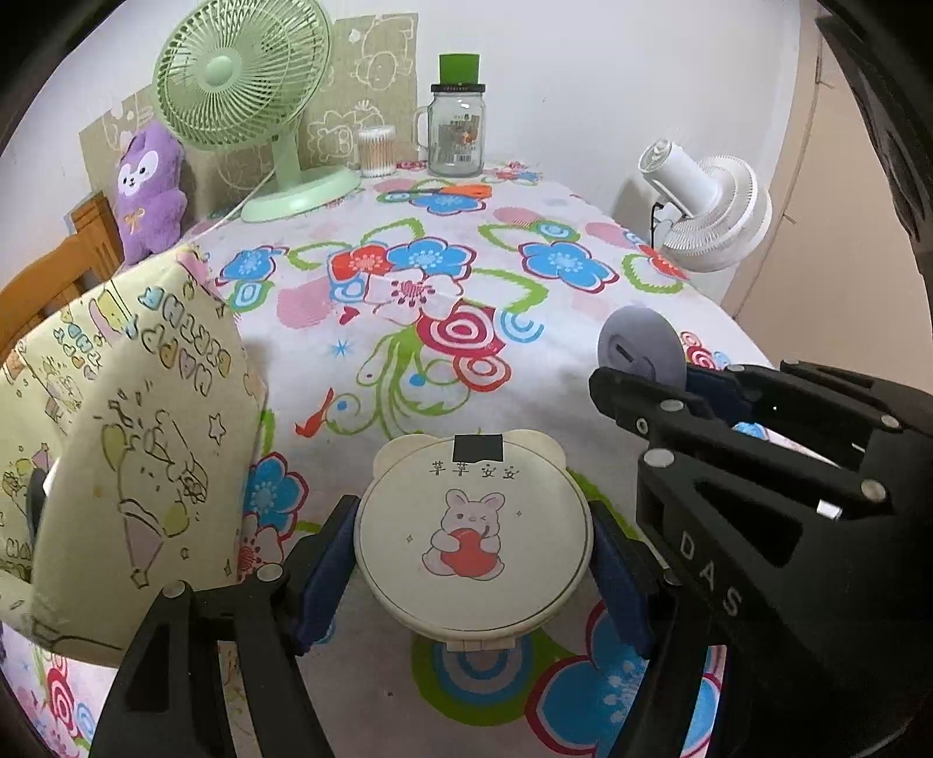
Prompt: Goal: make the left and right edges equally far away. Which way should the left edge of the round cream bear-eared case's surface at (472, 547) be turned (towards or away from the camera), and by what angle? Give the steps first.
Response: Normal (right, down, forward): [-0.01, -0.80, -0.61]
Result: 0 degrees

